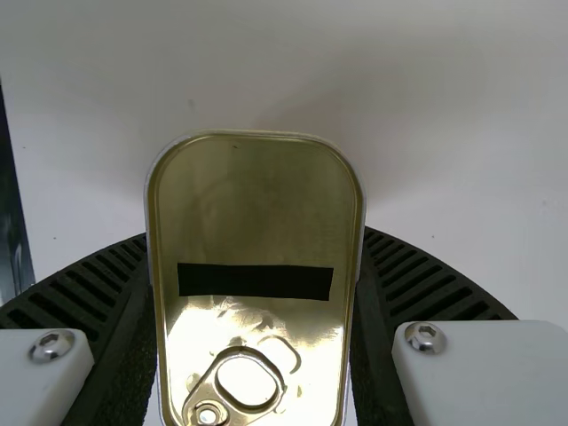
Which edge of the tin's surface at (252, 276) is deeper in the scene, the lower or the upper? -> Lower.
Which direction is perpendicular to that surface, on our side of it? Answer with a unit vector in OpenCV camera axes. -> (0.07, 0.18, -0.98)
